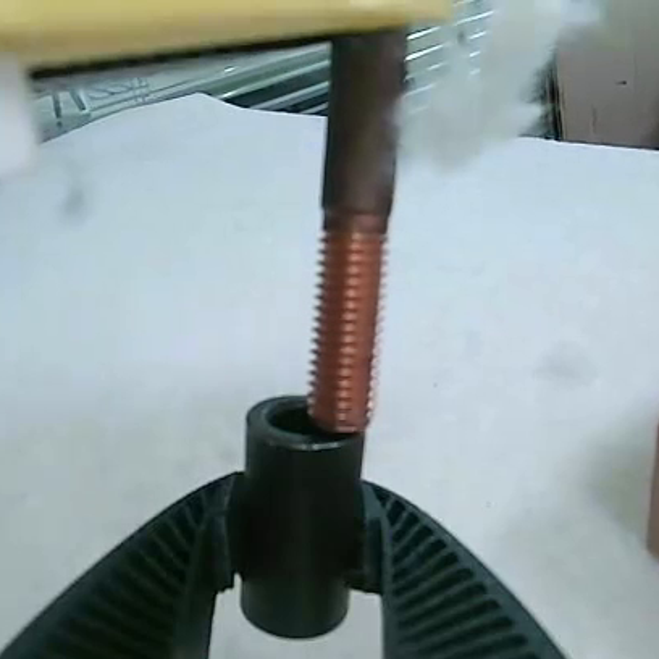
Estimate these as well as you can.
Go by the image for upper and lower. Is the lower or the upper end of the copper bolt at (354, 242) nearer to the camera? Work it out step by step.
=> Ends: lower (339, 432); upper (371, 29)
Axis, upper to lower (right, down, forward): (-0.07, 0.96, 0.26)
Result: Upper
